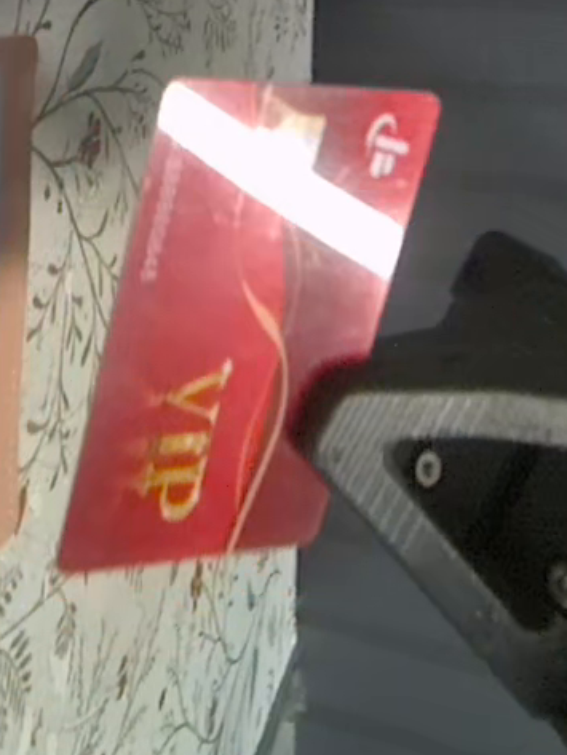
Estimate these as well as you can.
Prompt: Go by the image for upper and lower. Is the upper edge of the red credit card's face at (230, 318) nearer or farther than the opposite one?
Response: nearer

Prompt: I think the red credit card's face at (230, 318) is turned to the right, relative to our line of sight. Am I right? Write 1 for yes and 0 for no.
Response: 1

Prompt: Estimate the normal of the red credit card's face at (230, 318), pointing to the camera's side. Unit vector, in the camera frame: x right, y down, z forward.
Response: (0.50, 0.55, -0.67)

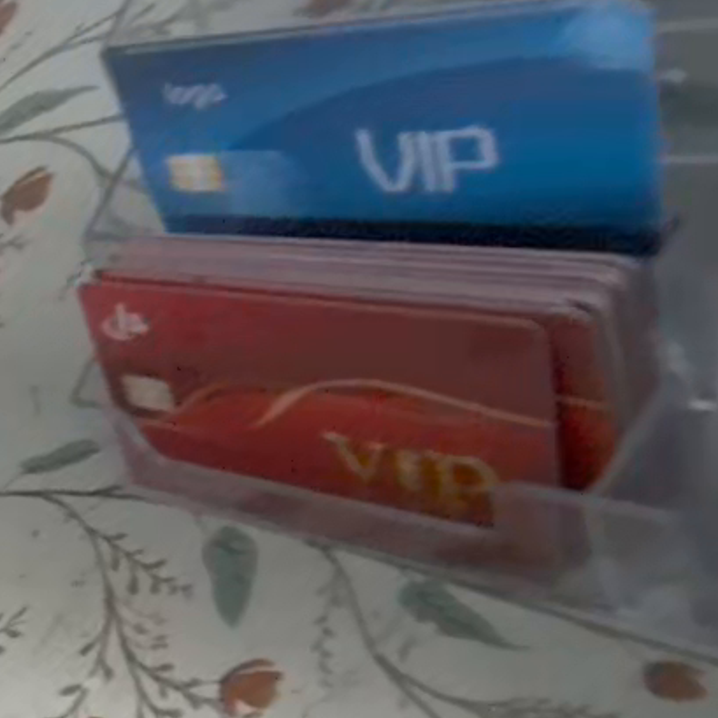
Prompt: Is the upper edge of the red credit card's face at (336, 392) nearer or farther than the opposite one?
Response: nearer

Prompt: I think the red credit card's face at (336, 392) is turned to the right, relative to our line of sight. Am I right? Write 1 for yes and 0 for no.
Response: 0

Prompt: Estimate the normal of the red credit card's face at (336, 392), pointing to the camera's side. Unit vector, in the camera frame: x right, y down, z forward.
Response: (-0.52, 0.60, -0.61)

